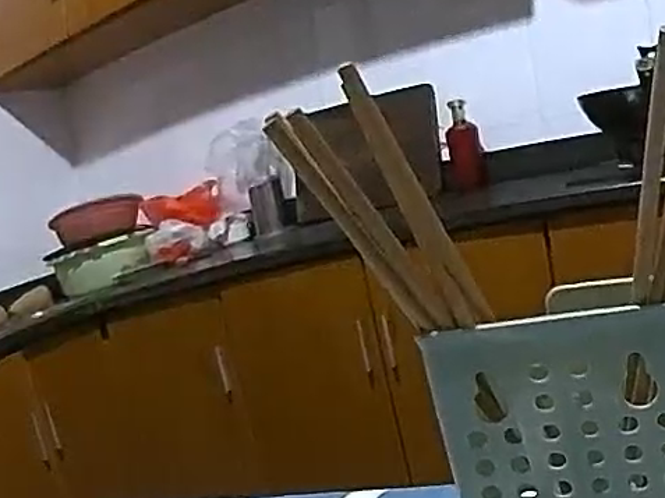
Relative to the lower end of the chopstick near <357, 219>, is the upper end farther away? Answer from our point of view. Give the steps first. Ends: upper <279, 109>; lower <437, 330>
Axis, lower to upper (right, down, forward): [-0.59, -0.76, -0.26]
Result: no
